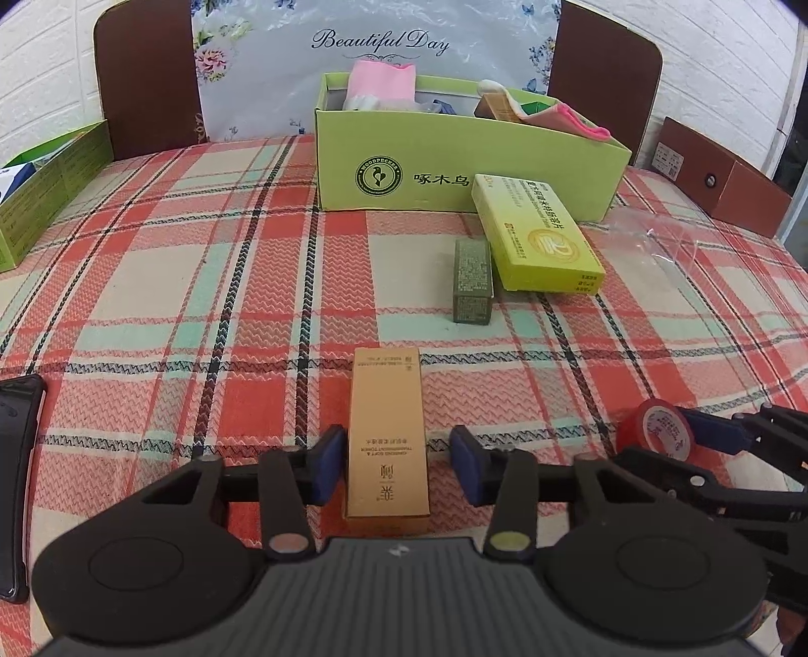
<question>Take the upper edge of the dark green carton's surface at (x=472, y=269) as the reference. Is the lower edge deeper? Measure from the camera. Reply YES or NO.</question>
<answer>NO</answer>
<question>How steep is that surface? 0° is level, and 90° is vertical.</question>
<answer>7 degrees</answer>
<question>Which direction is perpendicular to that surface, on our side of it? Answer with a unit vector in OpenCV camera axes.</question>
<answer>x=-0.02, y=-0.65, z=-0.76</answer>
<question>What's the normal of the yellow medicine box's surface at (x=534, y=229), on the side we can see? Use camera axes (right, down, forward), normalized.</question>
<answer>x=0.07, y=-0.65, z=-0.75</answer>
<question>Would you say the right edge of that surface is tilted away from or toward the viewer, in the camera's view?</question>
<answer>away</answer>
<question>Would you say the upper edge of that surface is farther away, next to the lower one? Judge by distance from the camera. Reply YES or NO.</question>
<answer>YES</answer>
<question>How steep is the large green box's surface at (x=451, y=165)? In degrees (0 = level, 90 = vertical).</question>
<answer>88 degrees</answer>
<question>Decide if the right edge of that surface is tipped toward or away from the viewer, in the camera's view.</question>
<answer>away</answer>
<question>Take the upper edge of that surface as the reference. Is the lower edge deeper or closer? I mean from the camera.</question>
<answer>deeper</answer>
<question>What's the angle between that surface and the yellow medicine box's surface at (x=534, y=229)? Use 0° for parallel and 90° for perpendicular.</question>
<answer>89 degrees</answer>
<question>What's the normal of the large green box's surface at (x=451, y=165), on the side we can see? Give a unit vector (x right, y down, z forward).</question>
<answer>x=0.14, y=0.76, z=-0.63</answer>
